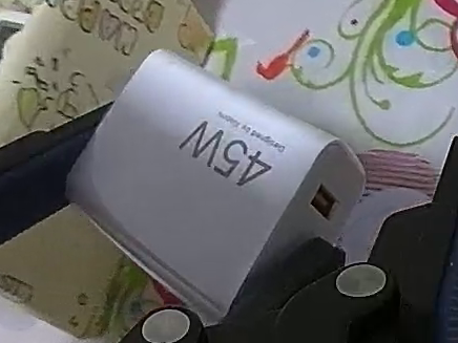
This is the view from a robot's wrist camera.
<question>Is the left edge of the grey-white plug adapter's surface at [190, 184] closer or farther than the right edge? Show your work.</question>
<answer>Normal (right, down, forward): [-0.44, -0.39, -0.81]
Result: Farther.</answer>
